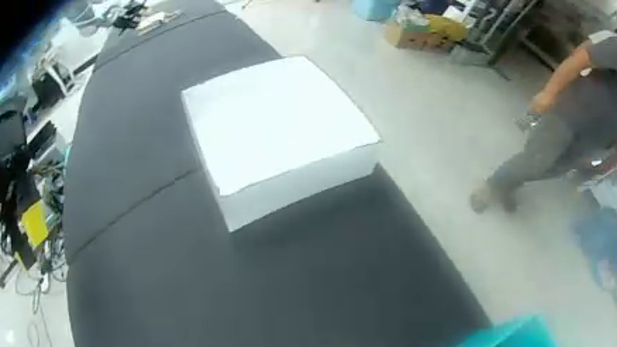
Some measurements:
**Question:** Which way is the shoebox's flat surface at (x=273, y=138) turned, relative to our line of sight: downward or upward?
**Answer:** up

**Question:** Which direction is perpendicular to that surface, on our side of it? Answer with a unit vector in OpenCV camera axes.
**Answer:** (0.03, -0.65, -0.76)

